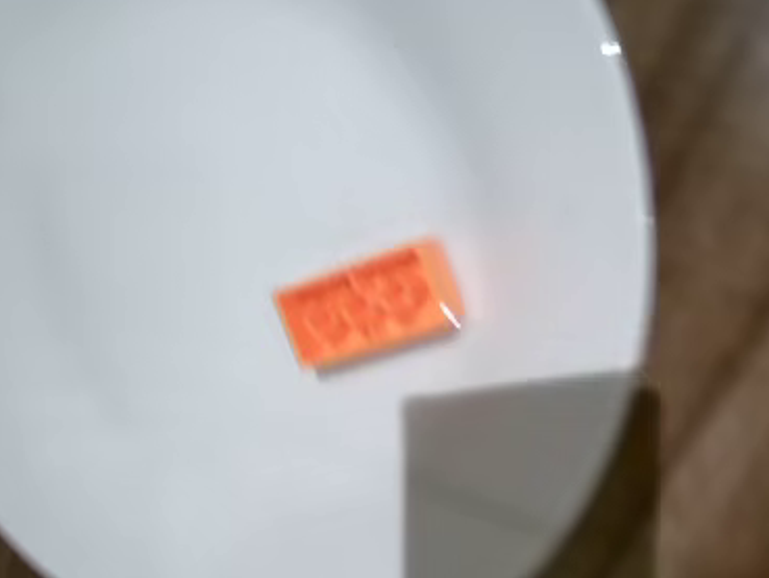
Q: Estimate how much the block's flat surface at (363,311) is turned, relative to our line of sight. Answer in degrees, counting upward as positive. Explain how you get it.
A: Normal (right, down, forward): [-0.41, 0.02, -0.91]
Result: -3
